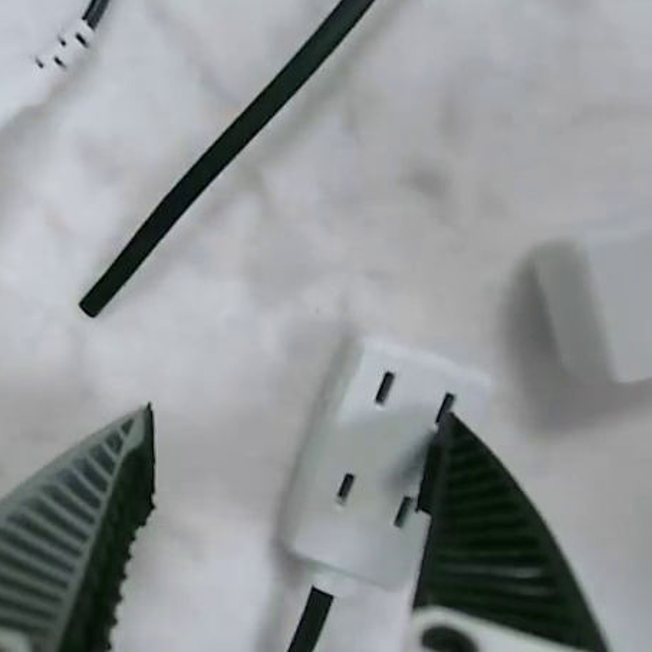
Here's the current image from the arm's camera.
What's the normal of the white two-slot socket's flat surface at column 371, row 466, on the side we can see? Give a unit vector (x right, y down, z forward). [0.10, 0.12, -0.99]
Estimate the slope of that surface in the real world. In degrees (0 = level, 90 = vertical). 6 degrees
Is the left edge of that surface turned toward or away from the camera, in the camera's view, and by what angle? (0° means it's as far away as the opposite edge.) 9 degrees toward the camera
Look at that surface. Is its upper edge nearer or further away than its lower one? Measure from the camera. nearer
